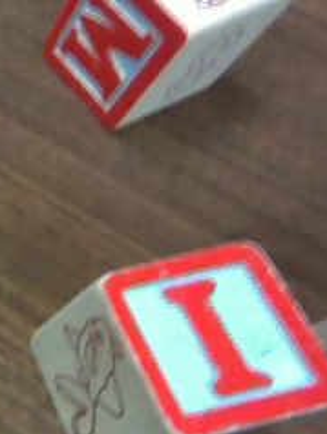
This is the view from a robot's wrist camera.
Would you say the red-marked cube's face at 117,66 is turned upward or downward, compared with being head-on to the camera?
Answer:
Down
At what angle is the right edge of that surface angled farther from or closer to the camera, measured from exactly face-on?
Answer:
Closer by 40°
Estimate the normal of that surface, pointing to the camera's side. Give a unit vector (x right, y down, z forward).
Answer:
(-0.60, 0.37, -0.71)
